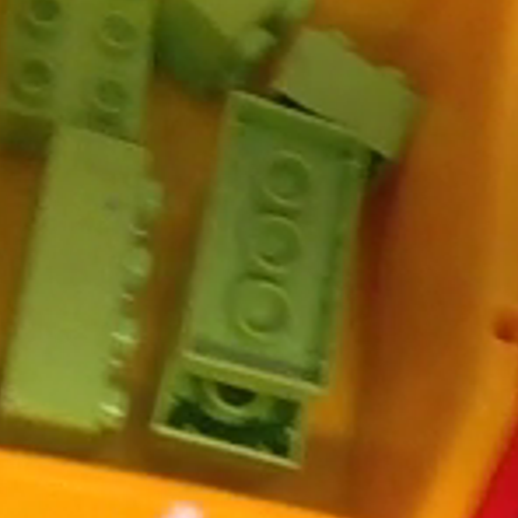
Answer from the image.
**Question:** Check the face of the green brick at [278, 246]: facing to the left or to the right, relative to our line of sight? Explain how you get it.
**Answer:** Normal (right, down, forward): x=0.25, y=-0.37, z=-0.89
Result: right

